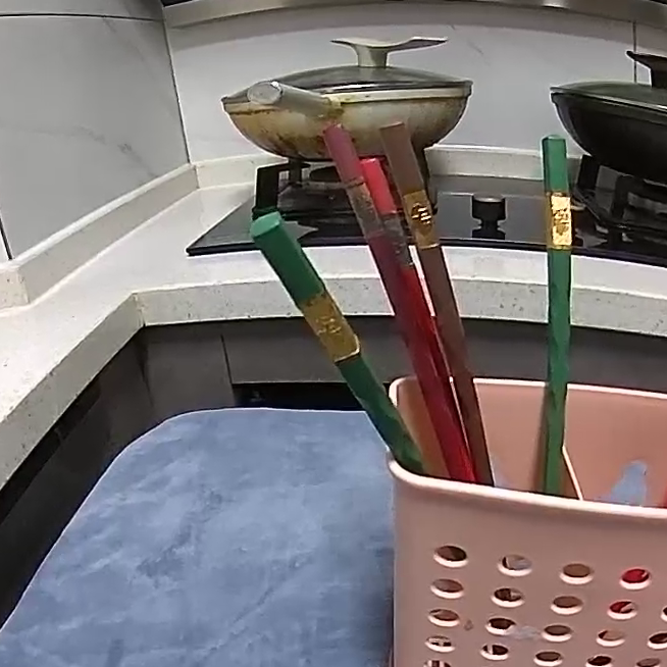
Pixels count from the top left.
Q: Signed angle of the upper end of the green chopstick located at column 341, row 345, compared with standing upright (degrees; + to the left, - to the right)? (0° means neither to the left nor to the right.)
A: 22
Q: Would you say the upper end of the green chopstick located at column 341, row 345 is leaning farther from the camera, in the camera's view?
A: no
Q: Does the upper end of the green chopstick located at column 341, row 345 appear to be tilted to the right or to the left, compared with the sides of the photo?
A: left
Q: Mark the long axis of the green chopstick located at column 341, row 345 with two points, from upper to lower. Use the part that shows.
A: column 259, row 217 and column 419, row 478
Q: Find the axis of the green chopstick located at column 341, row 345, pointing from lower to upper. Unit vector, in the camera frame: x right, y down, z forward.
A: (-0.43, -0.72, -0.54)
